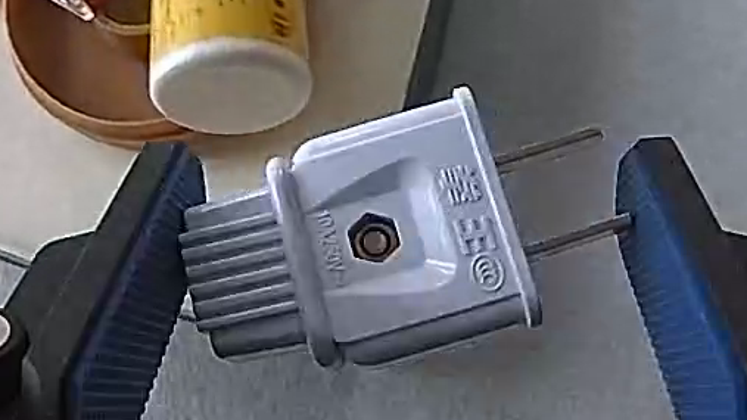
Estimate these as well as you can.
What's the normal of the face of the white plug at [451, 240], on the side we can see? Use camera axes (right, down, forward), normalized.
(-0.17, -0.25, -0.95)
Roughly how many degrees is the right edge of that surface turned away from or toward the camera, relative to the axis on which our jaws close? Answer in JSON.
{"direction": "toward", "degrees": 8}
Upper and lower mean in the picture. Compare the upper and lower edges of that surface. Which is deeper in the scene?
upper
